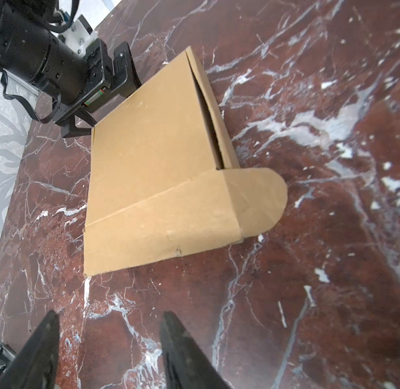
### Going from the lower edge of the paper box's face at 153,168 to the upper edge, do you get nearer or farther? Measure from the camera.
farther

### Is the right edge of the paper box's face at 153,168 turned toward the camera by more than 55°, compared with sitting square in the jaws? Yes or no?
no

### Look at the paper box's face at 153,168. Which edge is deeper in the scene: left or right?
left

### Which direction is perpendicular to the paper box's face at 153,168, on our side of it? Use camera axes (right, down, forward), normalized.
[-0.40, -0.39, -0.83]

